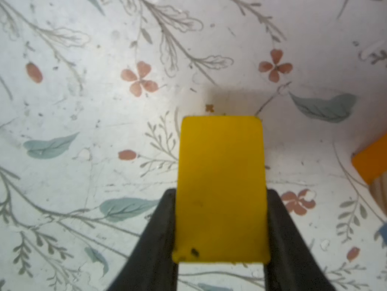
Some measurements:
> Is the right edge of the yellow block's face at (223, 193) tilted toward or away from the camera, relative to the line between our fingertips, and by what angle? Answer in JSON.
{"direction": "away", "degrees": 1}
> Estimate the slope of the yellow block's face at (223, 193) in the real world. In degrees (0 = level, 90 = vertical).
43°
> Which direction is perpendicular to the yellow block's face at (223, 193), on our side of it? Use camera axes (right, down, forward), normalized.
(-0.07, -0.10, -0.99)
